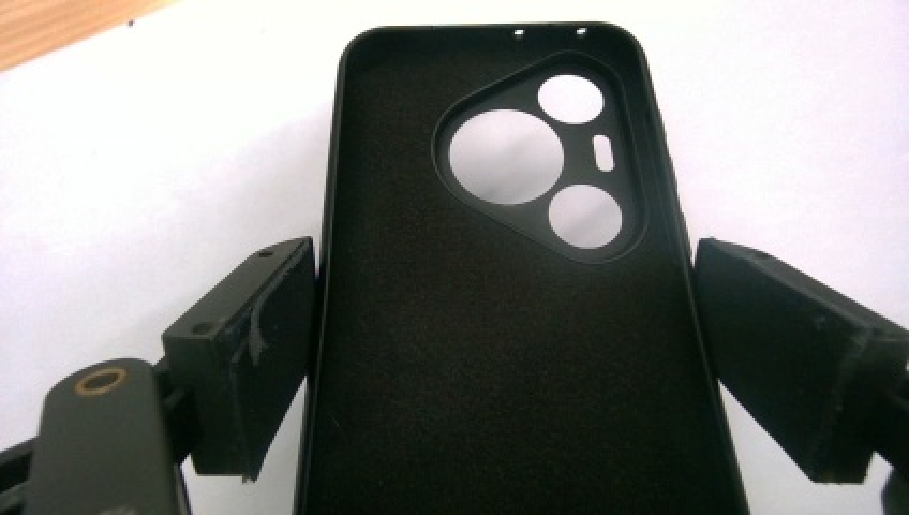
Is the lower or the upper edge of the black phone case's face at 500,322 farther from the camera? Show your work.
Normal (right, down, forward): x=-0.01, y=-0.38, z=-0.93
Result: Upper
